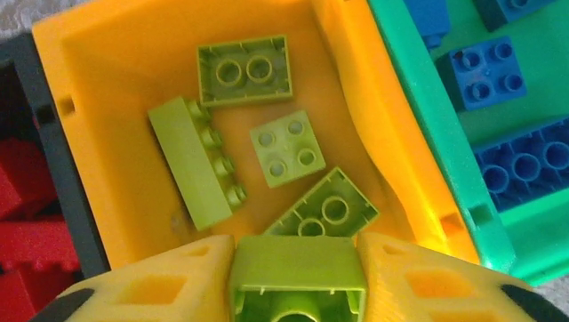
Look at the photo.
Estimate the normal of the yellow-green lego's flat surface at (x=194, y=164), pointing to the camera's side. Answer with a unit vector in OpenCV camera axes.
x=-0.07, y=0.07, z=-0.99
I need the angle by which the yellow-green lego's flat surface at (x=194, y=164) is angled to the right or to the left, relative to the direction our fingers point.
3 deg left
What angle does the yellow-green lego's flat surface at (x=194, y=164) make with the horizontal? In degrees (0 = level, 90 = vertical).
1 deg
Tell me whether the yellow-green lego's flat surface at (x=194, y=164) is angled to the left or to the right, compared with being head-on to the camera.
left
